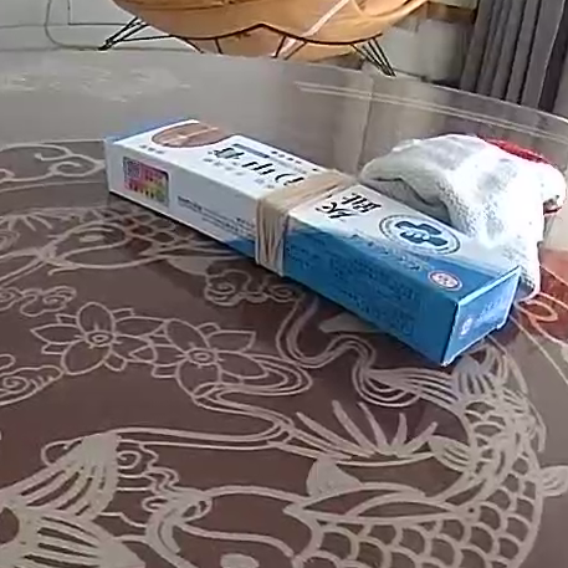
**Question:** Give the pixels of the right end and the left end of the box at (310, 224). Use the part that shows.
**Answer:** (499, 334) and (110, 135)

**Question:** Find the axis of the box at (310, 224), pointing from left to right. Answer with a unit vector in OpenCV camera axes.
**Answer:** (0.74, 0.43, -0.52)

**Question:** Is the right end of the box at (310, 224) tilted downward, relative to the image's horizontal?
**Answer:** yes

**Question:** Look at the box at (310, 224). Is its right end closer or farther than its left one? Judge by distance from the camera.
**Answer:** closer

